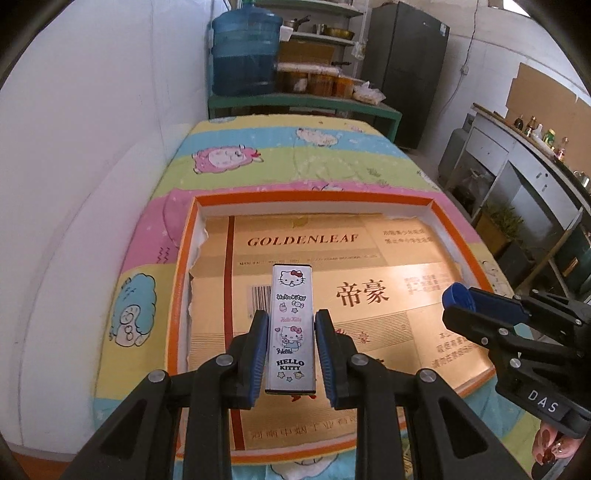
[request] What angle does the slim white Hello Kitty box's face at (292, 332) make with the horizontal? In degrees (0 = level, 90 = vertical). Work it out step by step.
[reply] Normal (right, down, forward): (0.10, -0.66, -0.74)
Up: (0.08, -0.70, -0.71)
Result: 3°
